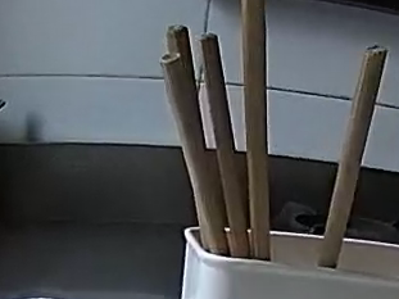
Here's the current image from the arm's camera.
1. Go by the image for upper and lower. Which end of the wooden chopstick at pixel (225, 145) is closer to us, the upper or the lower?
Upper
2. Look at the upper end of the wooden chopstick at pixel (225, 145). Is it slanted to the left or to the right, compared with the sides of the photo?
Left
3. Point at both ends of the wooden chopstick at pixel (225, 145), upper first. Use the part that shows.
(205, 34) and (244, 257)
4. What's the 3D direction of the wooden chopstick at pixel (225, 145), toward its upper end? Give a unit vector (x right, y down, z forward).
[-0.17, -0.88, -0.44]
